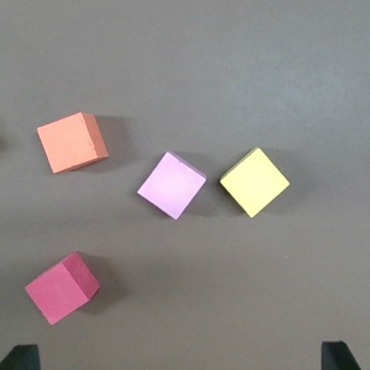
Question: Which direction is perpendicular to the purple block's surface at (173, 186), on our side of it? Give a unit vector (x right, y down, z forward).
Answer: (-0.09, 0.11, -0.99)

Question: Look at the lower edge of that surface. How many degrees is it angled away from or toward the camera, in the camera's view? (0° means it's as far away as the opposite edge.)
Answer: away by 6 deg

